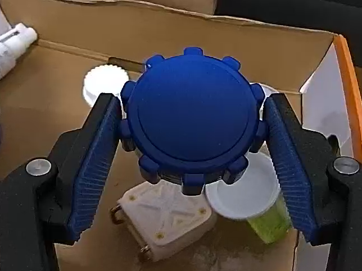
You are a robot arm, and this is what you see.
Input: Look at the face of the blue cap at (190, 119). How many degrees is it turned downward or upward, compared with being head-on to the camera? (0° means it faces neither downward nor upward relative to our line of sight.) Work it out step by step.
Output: Normal (right, down, forward): [0.02, -0.28, -0.96]
Result: 19 deg up.
